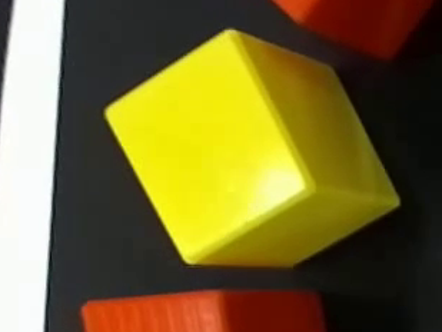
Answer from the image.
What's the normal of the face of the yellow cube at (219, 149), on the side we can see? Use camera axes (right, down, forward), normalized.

[-0.61, -0.07, -0.79]

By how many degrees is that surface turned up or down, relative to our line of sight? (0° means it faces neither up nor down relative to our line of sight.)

up by 6 deg

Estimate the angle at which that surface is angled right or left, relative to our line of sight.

left by 38 deg

